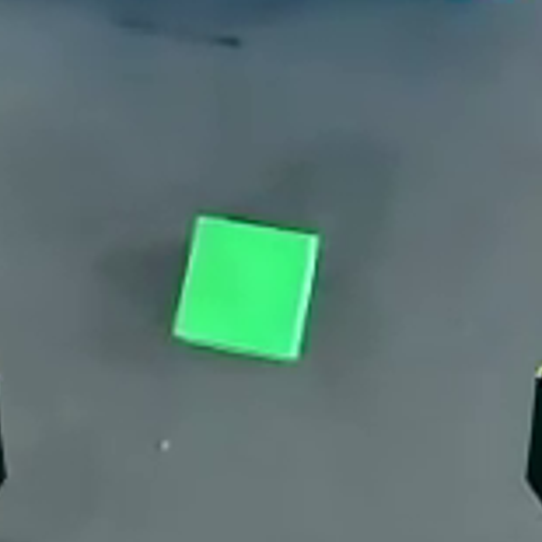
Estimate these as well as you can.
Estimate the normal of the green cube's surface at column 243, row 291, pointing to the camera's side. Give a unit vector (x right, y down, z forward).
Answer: (-0.02, -0.16, -0.99)
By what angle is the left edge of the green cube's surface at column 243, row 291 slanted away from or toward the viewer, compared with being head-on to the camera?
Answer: 3 degrees away.
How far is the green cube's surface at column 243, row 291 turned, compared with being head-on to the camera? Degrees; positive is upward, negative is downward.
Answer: 8
